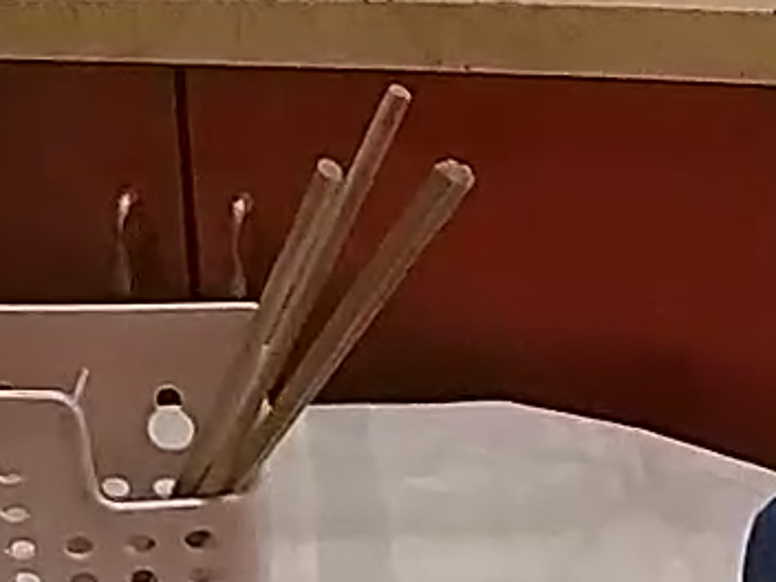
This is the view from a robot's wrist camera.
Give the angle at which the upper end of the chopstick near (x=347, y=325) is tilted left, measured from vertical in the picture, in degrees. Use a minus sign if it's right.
-36

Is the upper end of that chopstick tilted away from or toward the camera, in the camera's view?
Toward.

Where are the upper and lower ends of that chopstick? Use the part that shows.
(x=463, y=163) and (x=228, y=485)

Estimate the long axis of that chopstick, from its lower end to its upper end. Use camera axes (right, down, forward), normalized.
(0.49, -0.68, -0.55)

